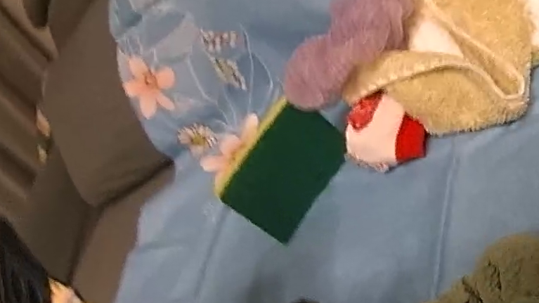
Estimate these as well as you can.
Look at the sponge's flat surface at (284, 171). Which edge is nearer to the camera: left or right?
The left edge.

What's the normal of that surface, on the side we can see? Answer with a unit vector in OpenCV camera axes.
x=0.17, y=0.12, z=-0.98

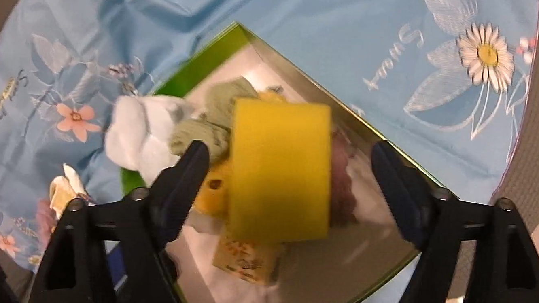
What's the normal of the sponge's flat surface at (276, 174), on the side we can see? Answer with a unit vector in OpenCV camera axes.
x=-0.04, y=0.02, z=-1.00

